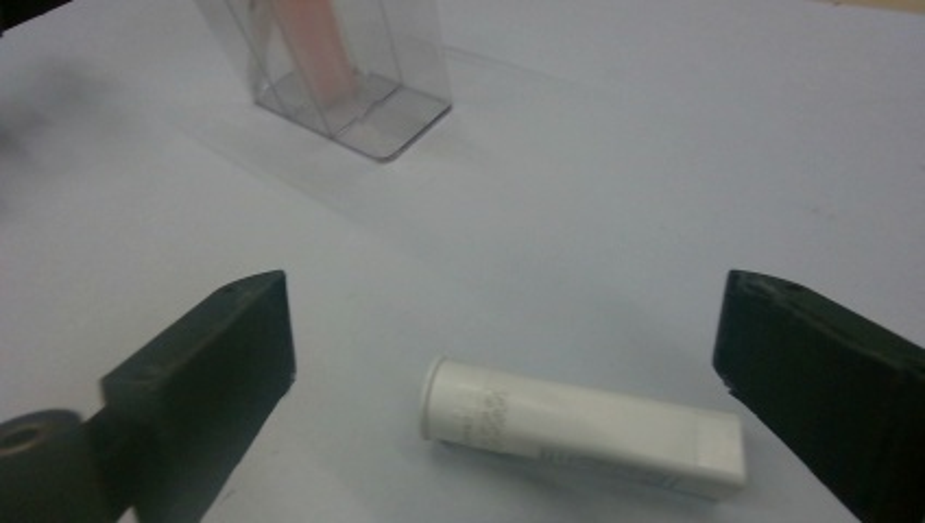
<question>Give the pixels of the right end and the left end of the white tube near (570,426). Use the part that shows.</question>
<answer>(745,462) and (422,395)</answer>
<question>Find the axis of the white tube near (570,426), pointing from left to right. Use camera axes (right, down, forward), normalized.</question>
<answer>[0.97, 0.14, -0.22]</answer>
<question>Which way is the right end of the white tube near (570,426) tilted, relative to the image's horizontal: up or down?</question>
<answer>Down.</answer>
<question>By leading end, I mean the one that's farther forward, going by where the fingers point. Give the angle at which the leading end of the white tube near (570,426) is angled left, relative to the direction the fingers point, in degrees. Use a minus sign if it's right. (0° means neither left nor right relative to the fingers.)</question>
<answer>75</answer>
